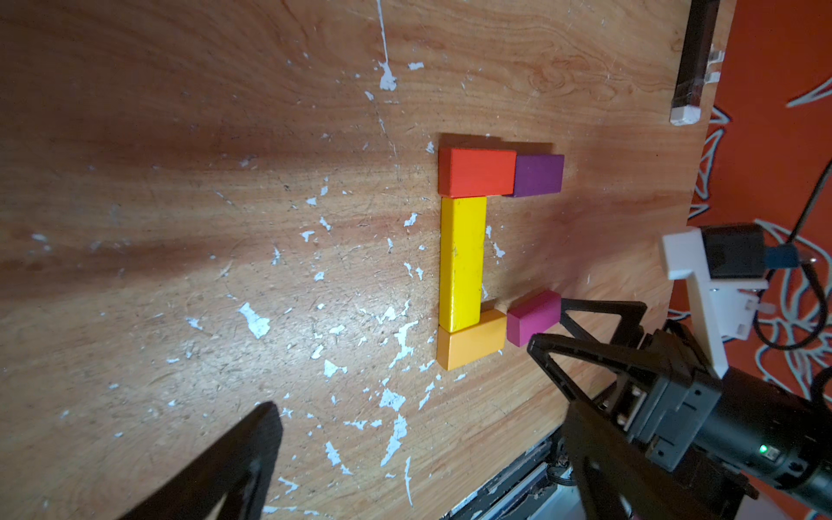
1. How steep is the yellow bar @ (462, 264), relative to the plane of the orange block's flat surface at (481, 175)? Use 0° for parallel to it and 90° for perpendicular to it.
0 degrees
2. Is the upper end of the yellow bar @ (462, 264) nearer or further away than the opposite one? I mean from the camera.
nearer
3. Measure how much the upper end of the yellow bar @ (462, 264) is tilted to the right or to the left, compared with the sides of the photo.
4 degrees right
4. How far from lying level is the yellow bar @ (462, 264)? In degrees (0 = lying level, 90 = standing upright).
0 degrees
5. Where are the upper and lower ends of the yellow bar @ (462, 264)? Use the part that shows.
(467, 196) and (457, 333)
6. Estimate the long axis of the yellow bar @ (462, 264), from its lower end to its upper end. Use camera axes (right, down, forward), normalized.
x=0.03, y=-0.96, z=-0.26
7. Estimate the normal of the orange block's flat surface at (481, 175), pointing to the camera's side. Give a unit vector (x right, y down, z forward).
x=0.52, y=0.24, z=-0.82
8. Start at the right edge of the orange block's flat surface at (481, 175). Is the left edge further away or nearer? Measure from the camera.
nearer
